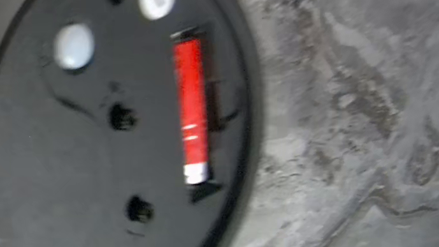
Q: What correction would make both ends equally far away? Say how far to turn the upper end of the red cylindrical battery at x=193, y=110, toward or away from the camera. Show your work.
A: Ends: upper x=188, y=36; lower x=198, y=185
Axis, lower to upper (right, down, forward): (-0.05, -0.97, -0.26)
Result: turn it away from the camera by 14°
